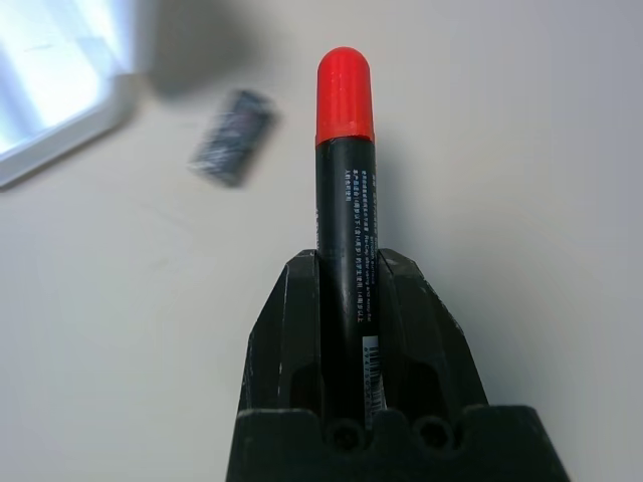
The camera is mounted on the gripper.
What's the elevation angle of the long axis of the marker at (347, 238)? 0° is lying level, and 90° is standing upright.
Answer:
0°
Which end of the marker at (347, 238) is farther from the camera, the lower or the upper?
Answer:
upper
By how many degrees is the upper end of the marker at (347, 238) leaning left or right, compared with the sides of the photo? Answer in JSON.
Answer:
{"direction": "left", "degrees": 2}
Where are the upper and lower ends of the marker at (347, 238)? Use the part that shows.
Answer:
(340, 47) and (355, 429)
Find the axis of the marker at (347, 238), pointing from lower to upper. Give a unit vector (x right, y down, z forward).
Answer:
(-0.03, -0.99, 0.13)
